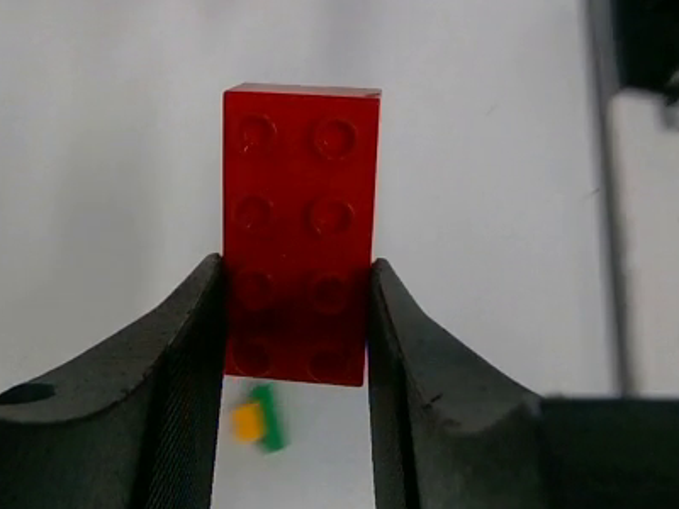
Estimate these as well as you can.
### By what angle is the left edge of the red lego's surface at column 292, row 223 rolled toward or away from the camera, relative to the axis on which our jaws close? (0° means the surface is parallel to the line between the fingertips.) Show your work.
Normal (right, down, forward): (-0.05, 0.29, -0.96)
Line between the fingertips: (1.00, 0.01, 0.01)
Result: 4° away

